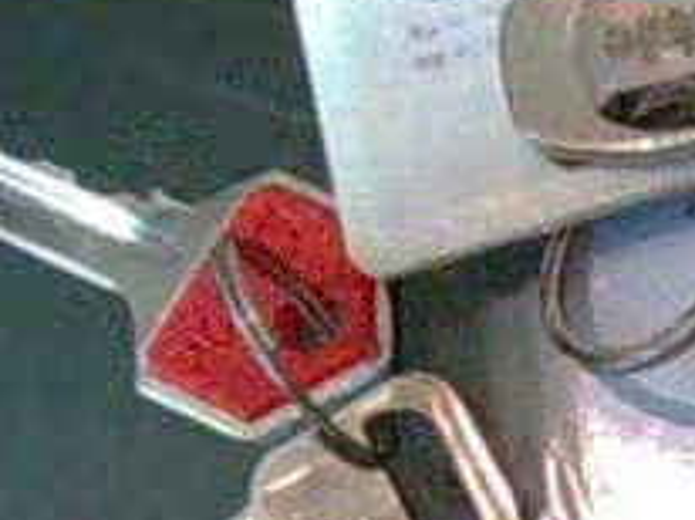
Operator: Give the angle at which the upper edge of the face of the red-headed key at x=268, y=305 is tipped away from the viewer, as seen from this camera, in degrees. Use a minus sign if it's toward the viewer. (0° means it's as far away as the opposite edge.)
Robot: 21
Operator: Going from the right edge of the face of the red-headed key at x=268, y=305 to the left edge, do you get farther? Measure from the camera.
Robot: Yes
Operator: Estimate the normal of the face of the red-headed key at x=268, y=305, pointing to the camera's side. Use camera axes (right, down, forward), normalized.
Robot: (-0.44, -0.35, -0.83)
